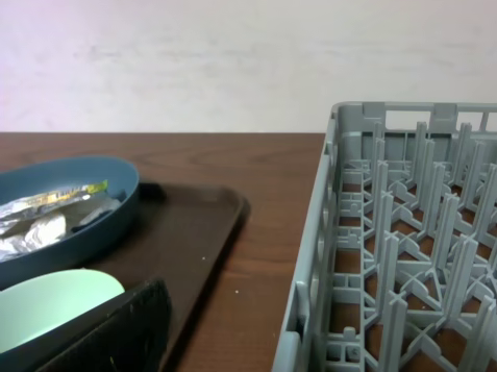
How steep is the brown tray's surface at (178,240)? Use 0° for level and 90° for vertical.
0 degrees.
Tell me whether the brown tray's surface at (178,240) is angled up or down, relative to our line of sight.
Up.
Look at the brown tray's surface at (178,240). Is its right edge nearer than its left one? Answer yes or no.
Yes.
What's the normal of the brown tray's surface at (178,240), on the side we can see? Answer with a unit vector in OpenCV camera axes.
[-0.13, -0.85, -0.52]
